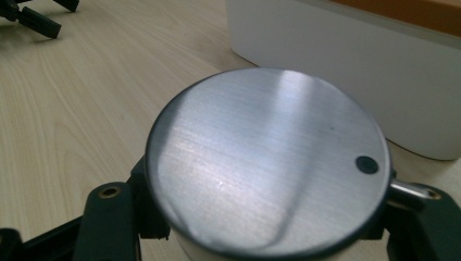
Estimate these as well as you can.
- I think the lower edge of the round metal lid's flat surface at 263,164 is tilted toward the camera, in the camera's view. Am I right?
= Yes.
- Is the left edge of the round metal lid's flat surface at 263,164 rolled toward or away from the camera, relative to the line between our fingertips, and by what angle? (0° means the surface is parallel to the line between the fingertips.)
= 0°.
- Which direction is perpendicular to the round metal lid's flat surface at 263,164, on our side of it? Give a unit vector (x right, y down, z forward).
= x=0.01, y=-0.58, z=-0.81
